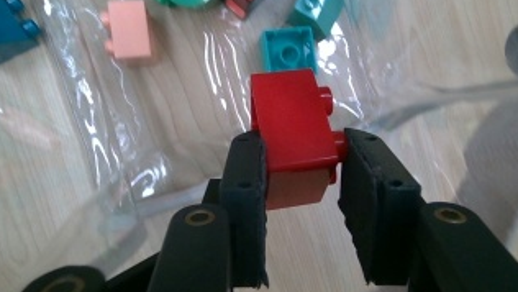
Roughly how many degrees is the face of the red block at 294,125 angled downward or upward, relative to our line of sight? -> 30° up
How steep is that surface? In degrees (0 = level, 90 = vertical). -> 33°
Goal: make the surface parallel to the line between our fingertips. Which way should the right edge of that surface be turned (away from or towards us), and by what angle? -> 0°
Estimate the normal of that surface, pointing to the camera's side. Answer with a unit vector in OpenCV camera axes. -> (-0.04, -0.44, -0.90)
